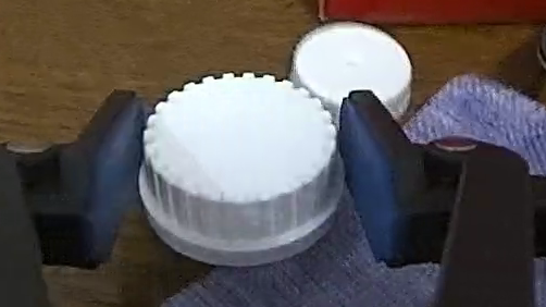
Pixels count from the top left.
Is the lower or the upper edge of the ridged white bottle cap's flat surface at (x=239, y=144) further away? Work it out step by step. Normal (right, down, forward): x=-0.01, y=-0.67, z=-0.74
Result: upper
